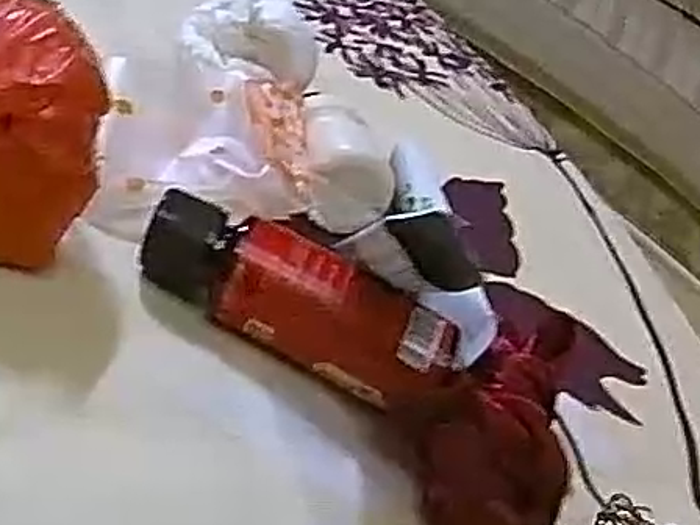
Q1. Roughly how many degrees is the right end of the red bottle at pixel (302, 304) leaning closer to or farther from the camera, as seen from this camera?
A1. 4° closer

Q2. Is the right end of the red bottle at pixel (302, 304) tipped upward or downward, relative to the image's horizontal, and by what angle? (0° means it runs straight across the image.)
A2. 27° down

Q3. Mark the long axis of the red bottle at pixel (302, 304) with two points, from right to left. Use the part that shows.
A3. (452, 385) and (147, 228)

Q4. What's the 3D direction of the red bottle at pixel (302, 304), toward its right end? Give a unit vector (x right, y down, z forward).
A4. [0.91, 0.41, -0.03]

